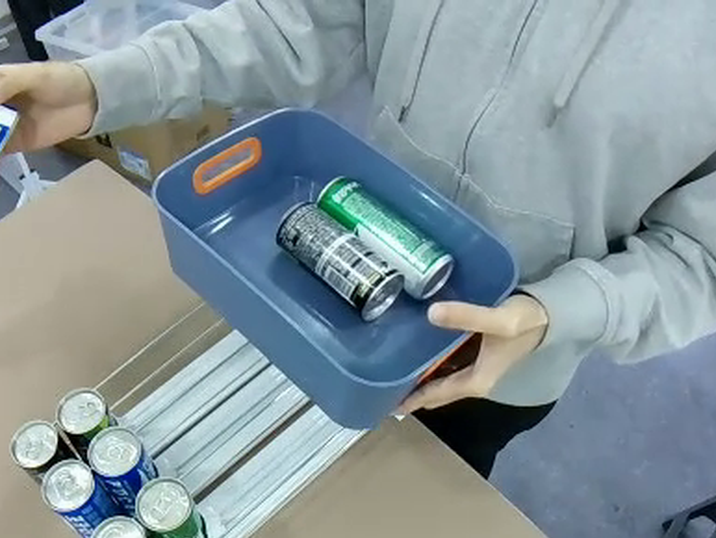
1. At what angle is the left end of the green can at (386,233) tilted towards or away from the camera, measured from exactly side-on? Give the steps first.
Ends: left (327,184); right (445,283)
Axis, right to left (right, down, forward): (-0.70, -0.62, 0.35)
Result: 21° away from the camera
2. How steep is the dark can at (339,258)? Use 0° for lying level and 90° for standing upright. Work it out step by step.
Ends: left (286,214); right (390,303)
Axis, right to left (right, down, forward): (-0.69, -0.60, 0.40)
Up: (0.06, -0.65, -0.76)
Result: 3°
